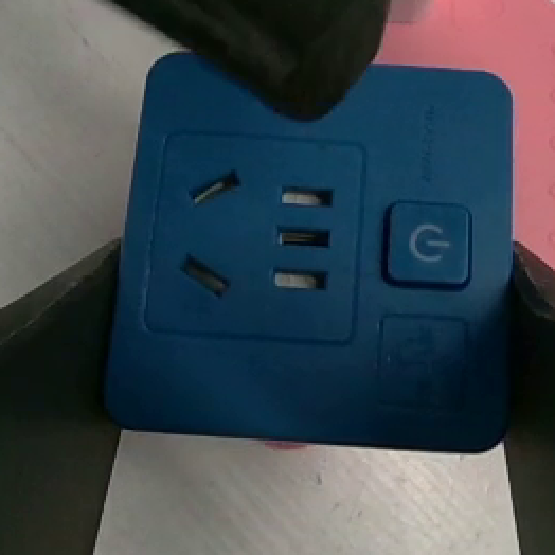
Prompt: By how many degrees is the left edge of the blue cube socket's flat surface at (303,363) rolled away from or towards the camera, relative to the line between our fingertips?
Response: Towards by 1 degree

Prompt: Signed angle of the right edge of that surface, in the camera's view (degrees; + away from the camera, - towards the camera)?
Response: -2

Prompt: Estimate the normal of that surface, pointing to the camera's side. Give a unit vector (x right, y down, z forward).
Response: [-0.06, -0.15, -0.99]

